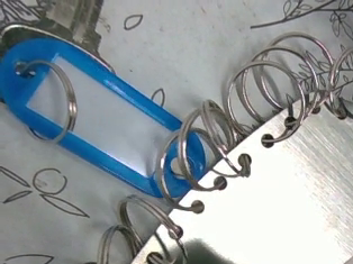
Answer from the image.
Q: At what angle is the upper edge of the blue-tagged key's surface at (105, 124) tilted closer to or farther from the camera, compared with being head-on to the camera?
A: 7° farther from the camera.
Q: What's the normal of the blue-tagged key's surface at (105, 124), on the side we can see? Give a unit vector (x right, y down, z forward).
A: x=0.16, y=-0.12, z=-0.98
